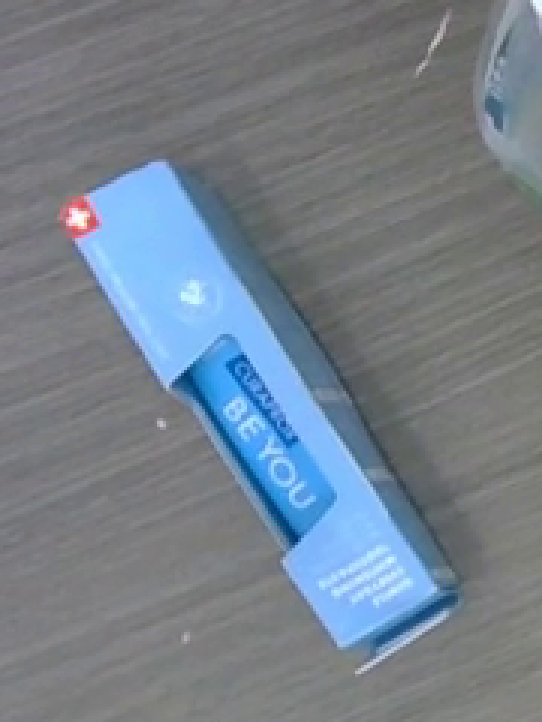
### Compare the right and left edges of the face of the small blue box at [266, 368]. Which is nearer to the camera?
the right edge

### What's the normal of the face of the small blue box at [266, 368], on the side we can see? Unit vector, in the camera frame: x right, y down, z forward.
x=-0.36, y=-0.12, z=-0.92

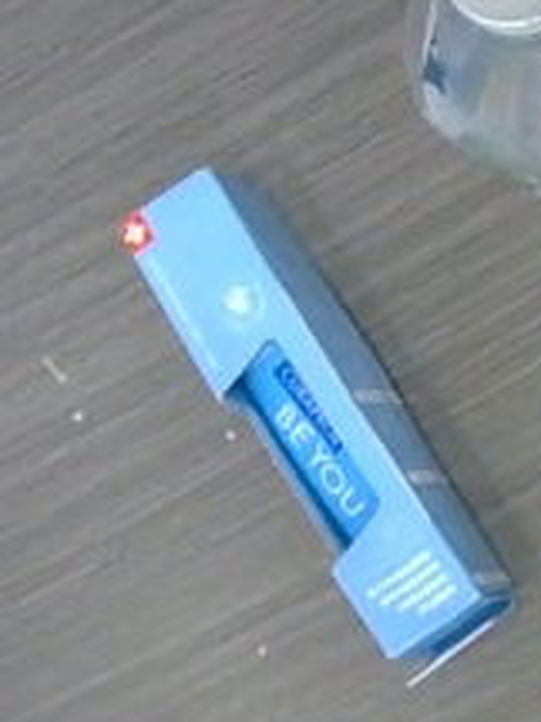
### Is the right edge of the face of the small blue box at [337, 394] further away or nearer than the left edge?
nearer

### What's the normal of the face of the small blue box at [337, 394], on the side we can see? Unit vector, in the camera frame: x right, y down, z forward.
x=-0.50, y=-0.09, z=-0.86

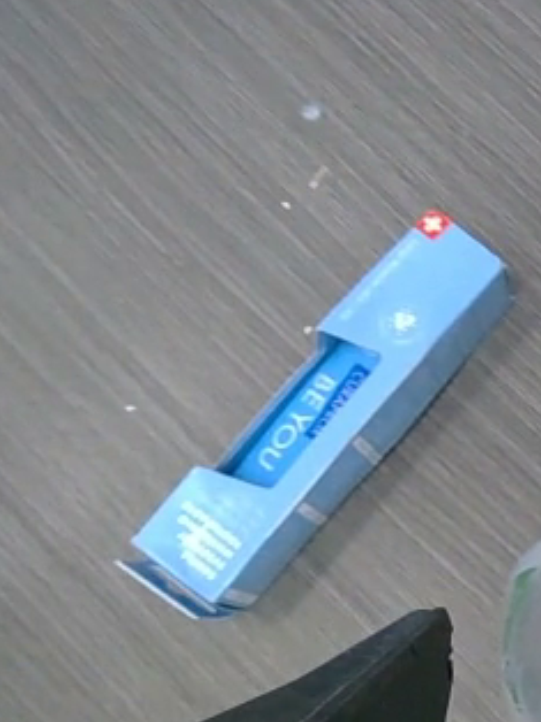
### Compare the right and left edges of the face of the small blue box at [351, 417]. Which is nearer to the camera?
the right edge

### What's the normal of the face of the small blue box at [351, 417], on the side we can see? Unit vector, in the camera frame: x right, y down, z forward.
x=-0.33, y=-0.34, z=-0.88

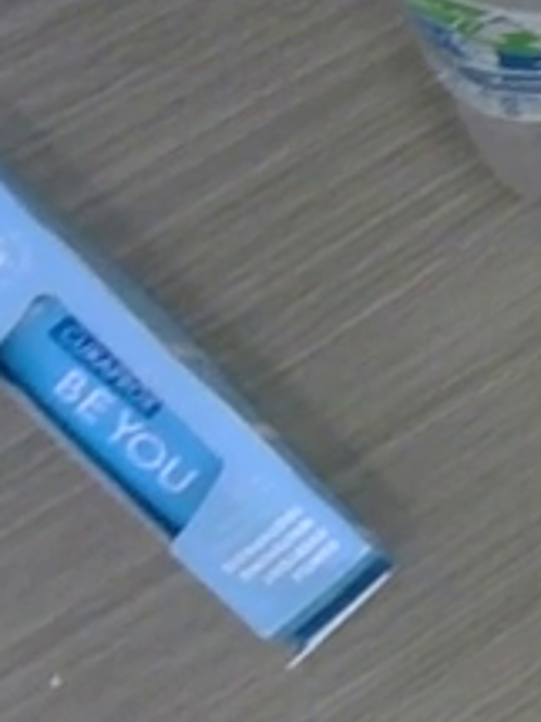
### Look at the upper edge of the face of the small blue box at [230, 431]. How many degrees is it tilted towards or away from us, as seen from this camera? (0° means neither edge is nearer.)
7 deg away from us

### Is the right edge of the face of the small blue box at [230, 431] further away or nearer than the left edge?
nearer

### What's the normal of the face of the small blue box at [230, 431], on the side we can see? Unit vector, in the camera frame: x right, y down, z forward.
x=-0.25, y=-0.16, z=-0.96

